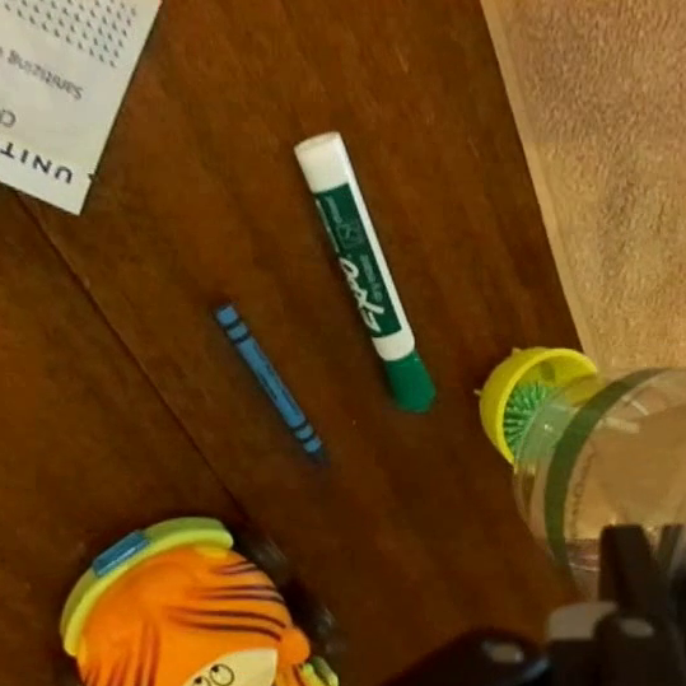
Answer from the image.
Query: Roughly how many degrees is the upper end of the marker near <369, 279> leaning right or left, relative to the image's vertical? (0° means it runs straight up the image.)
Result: left by 21°
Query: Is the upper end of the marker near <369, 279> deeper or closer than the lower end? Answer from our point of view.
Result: closer
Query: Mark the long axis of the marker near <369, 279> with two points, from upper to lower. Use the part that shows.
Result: <314, 137> and <421, 412>
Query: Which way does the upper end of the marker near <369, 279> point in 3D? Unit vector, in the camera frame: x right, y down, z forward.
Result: (-0.35, -0.86, -0.36)
